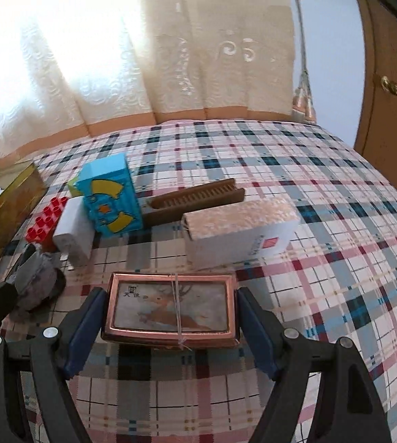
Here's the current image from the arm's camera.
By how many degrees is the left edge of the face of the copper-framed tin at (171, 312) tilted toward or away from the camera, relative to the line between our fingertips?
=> 5 degrees away
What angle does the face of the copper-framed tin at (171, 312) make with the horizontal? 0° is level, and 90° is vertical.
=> 6 degrees
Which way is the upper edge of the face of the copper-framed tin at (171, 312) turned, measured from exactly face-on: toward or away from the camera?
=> Away
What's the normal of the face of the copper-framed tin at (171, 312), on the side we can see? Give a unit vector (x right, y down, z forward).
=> x=0.02, y=-0.65, z=-0.76
